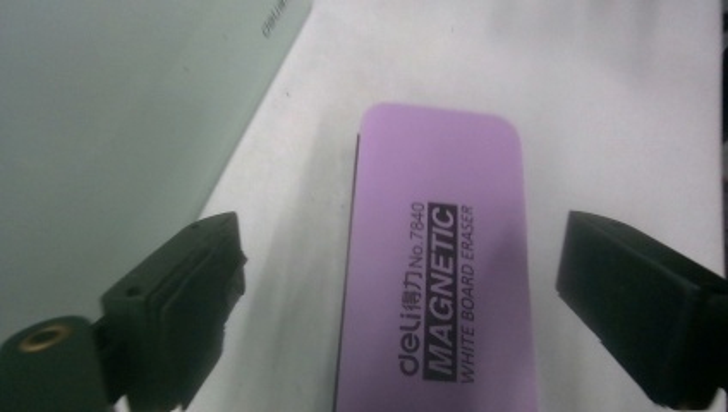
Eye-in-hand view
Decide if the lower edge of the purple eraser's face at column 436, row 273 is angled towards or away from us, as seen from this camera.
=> Towards us
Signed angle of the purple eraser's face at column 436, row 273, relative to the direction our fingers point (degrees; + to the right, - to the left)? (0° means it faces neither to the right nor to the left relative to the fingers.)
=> 6
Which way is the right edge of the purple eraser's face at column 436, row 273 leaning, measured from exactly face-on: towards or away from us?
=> Away from us
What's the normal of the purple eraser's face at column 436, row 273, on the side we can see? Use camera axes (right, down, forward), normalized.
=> (0.08, -0.32, -0.94)
